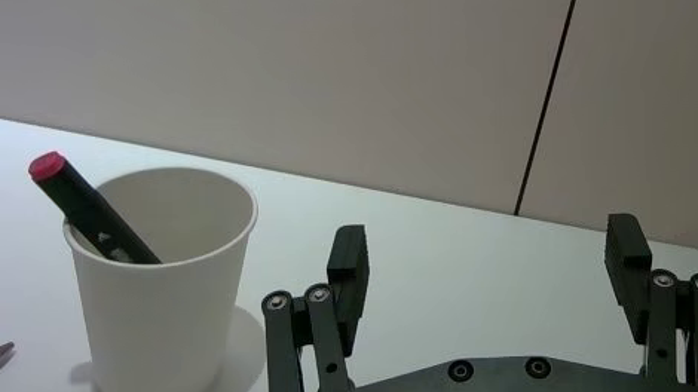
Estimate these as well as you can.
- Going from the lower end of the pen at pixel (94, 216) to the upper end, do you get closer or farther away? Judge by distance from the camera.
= Closer.
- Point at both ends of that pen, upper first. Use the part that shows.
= (36, 158) and (149, 271)
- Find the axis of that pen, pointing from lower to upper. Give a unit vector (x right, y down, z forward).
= [-0.45, -0.67, -0.59]
